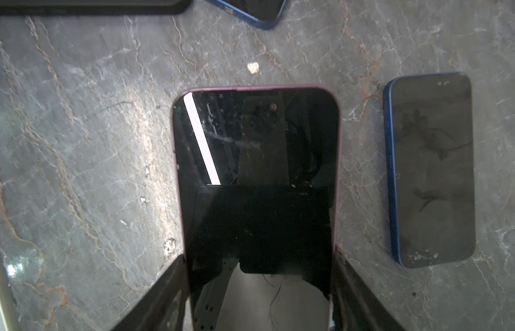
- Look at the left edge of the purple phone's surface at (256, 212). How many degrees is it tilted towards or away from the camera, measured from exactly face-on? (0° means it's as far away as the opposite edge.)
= 1° away from the camera
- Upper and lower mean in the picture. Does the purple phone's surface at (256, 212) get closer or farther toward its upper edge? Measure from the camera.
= closer
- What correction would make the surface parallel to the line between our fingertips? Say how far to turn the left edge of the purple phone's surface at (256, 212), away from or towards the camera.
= turn it 1° towards the camera
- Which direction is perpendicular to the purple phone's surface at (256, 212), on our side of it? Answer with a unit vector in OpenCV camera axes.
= x=-0.01, y=0.18, z=-0.98
